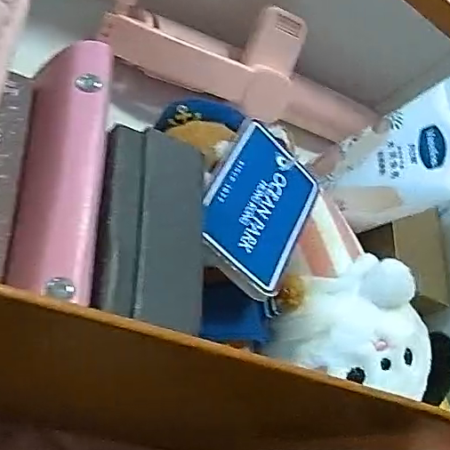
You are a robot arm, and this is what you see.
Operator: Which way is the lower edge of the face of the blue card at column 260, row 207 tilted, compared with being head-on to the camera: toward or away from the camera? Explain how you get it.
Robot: Normal (right, down, forward): x=0.55, y=-0.35, z=-0.76
Result: toward
